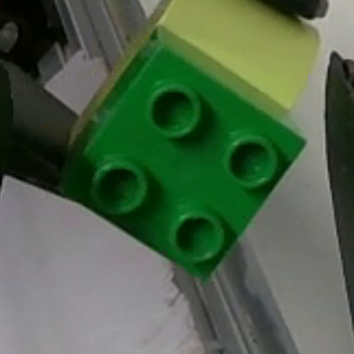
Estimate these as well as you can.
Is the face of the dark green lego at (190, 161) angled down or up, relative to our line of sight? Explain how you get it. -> Normal (right, down, forward): [-0.02, 0.33, -0.94]
Result: Down
